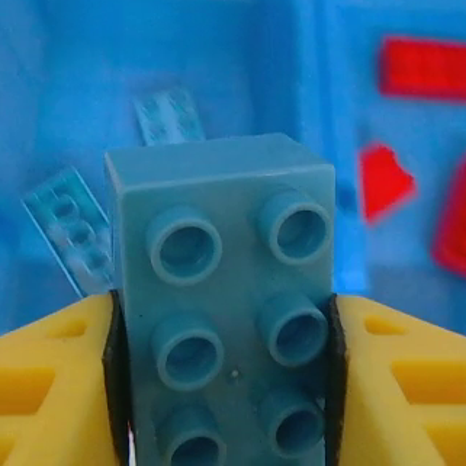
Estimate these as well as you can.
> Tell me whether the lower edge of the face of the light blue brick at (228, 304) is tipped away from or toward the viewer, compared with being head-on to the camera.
away
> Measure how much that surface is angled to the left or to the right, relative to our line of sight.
right by 11°
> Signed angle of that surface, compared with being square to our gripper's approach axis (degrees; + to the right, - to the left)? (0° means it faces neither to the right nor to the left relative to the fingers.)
10
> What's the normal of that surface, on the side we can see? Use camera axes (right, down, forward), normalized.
x=0.18, y=0.31, z=-0.93
